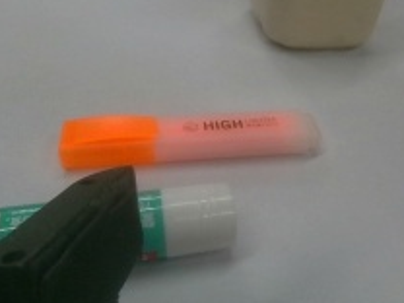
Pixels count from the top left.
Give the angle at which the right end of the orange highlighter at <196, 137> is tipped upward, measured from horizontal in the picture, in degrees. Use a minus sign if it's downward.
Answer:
3
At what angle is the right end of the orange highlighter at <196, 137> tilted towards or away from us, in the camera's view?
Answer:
5° away
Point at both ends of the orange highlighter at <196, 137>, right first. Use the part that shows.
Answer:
<319, 131> and <58, 144>
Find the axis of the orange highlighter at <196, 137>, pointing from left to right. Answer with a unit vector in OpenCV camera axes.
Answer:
x=0.99, y=-0.06, z=0.09
